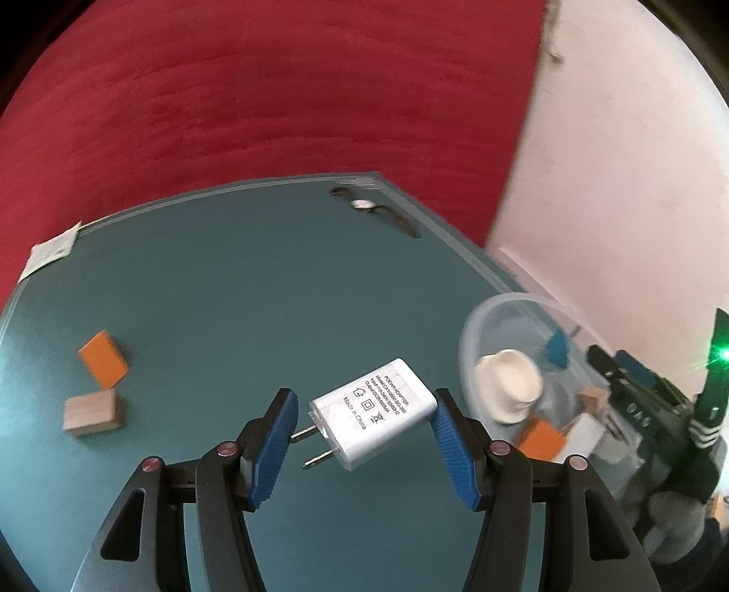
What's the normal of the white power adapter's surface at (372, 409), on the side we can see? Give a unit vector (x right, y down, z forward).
[0.06, -0.70, -0.71]
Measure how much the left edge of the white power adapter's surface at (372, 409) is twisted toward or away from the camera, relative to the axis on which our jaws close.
3 degrees toward the camera
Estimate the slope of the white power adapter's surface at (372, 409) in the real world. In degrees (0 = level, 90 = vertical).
6 degrees
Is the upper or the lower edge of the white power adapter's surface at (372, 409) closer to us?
the lower edge
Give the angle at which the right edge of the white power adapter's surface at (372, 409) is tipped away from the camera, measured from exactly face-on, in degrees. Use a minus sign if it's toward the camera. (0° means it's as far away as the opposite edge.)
5
